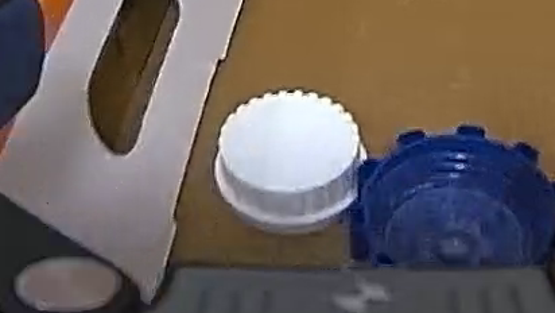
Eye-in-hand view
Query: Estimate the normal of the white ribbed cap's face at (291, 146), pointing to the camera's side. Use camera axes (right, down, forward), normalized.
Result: x=-0.11, y=-0.62, z=-0.78
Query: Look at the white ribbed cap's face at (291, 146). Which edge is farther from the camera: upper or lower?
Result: The upper edge
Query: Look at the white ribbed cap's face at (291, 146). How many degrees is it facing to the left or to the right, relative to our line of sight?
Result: To the left by 8°
